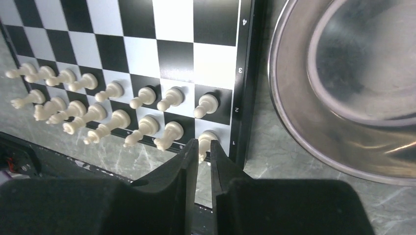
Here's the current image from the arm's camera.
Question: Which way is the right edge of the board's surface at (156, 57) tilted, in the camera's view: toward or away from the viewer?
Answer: Toward

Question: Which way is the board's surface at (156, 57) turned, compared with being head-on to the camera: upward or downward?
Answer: Down

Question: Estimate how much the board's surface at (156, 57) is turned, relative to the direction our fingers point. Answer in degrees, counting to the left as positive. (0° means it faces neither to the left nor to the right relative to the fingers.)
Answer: 22

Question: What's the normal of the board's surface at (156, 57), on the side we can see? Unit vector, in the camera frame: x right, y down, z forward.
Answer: x=-0.37, y=0.45, z=-0.81

